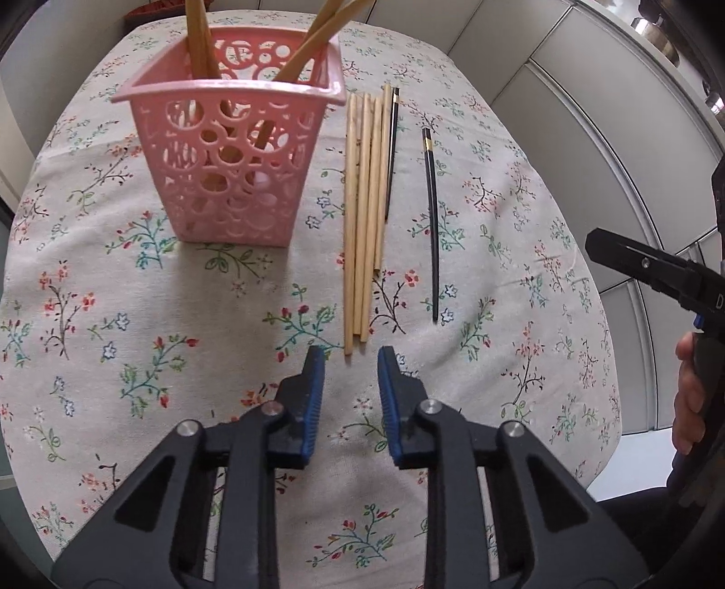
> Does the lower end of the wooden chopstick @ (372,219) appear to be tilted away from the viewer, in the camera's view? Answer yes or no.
no
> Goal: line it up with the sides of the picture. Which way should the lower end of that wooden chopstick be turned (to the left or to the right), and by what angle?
turn it 3 deg right
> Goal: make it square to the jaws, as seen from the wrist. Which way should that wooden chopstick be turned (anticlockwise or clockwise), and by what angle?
turn it 7 deg anticlockwise
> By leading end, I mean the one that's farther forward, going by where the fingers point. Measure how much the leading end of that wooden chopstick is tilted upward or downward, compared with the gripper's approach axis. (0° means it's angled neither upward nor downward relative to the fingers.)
52 deg up
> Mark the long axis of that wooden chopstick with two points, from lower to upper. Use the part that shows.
(363,342) and (378,96)
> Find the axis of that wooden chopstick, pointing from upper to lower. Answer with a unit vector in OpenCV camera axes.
(-0.07, 0.93, -0.36)
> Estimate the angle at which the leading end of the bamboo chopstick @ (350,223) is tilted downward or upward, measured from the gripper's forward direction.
52 deg up
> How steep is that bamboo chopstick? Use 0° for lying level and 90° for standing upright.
1 deg
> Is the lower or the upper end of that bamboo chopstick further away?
upper
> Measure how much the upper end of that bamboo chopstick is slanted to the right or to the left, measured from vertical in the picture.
1 deg right
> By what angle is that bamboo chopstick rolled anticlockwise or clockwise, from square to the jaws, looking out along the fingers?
1 deg clockwise
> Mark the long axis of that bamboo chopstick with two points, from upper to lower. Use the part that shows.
(352,93) and (347,355)
